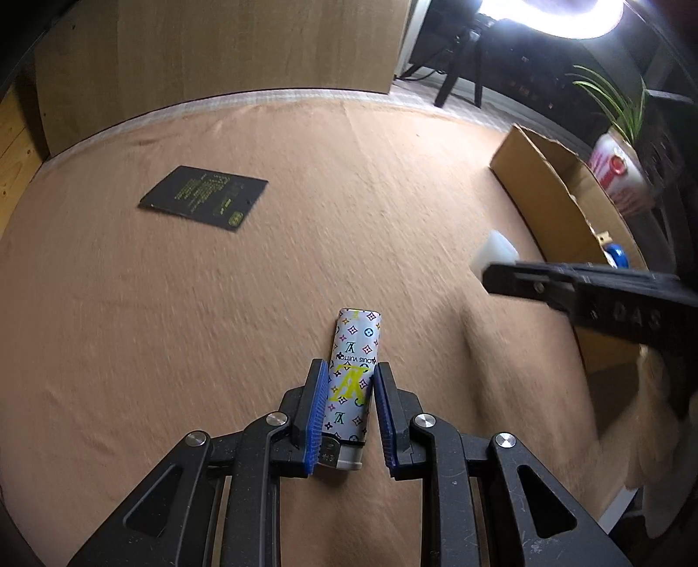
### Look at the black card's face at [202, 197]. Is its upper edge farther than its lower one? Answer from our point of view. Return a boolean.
True

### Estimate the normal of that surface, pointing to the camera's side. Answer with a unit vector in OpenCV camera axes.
(0.20, -0.46, -0.87)

